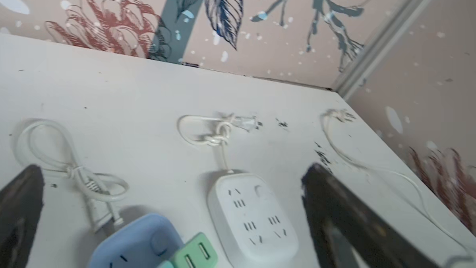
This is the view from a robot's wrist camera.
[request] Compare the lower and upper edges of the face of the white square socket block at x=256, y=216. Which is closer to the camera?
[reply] Lower.
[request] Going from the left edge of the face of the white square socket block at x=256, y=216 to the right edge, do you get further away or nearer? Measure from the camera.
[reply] Further away.
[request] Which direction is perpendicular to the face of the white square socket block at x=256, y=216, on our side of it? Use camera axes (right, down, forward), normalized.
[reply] (0.49, -0.64, -0.60)
